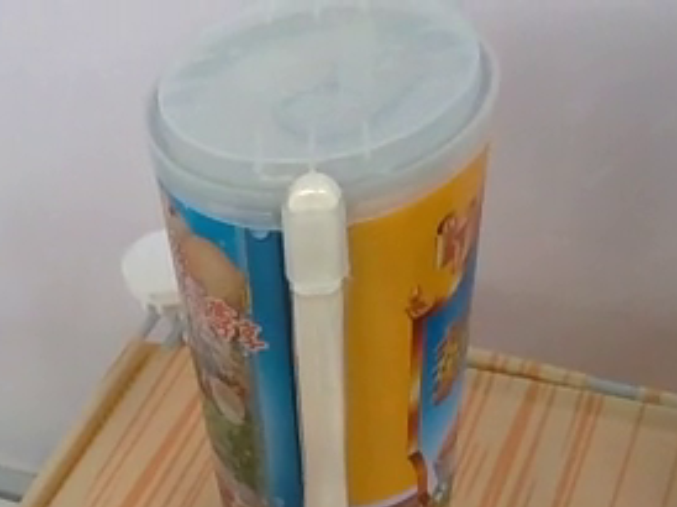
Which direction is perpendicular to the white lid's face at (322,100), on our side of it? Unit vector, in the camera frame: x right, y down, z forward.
[-0.08, -0.80, -0.60]
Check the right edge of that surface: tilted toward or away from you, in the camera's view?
toward me
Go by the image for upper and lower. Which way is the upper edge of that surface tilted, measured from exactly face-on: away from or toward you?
away from me
